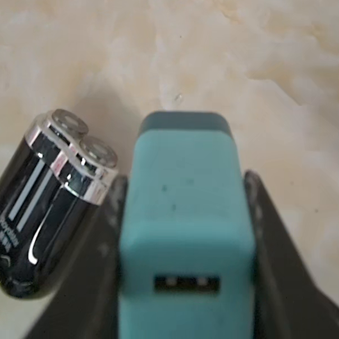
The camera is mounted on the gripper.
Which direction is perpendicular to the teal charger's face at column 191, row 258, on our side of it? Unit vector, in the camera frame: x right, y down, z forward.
[-0.02, 0.54, -0.84]

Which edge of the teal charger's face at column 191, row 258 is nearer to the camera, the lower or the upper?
The upper edge

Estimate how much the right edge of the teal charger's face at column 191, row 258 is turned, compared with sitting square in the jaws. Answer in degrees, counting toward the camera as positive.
-1

